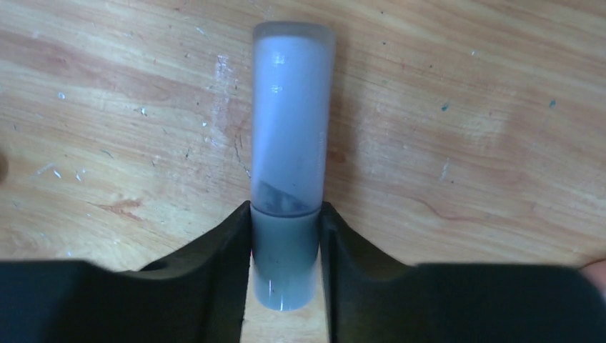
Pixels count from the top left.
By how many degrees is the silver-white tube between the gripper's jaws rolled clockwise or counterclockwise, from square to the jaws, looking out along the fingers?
1° CW
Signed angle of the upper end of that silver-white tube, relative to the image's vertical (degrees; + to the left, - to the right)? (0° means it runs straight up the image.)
0
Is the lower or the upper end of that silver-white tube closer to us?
upper
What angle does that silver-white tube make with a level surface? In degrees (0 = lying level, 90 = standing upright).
1°
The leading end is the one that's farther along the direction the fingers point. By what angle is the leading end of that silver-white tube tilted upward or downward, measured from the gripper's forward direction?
55° up
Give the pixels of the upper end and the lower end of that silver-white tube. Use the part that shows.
(x=290, y=21) and (x=287, y=310)
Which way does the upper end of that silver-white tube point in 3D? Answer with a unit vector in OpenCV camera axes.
x=0.02, y=-0.96, z=-0.26
